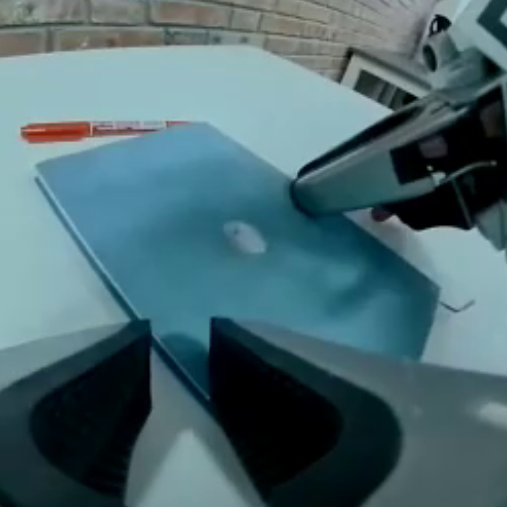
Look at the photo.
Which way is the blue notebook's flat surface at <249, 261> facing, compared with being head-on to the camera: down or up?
Up
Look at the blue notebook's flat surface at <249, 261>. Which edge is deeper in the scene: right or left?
The right edge
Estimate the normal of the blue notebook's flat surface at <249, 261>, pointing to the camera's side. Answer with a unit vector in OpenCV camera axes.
x=0.25, y=-0.67, z=-0.70
